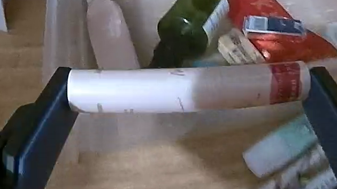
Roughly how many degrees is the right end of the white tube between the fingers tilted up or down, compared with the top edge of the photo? 3° up
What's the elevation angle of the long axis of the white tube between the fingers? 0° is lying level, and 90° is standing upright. 6°
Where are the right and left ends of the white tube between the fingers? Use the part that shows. 310,80 and 67,92
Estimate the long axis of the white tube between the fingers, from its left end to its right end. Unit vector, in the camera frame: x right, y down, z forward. [1.00, -0.04, 0.00]
